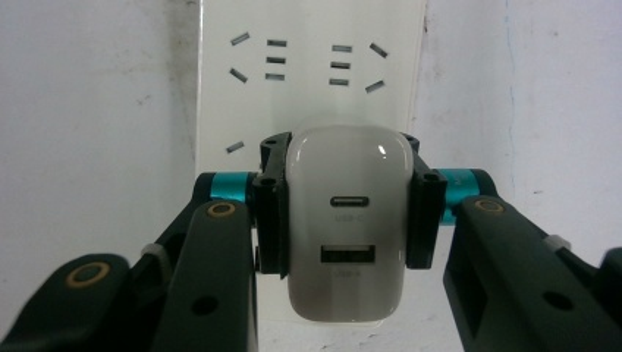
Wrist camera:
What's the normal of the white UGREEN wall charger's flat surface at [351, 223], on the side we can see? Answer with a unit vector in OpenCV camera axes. x=-0.02, y=0.19, z=-0.98
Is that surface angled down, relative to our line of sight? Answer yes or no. Yes
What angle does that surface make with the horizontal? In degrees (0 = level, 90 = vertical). 2 deg
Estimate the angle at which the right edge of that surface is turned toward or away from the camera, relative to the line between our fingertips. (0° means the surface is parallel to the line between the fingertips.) Toward the camera by 2 deg
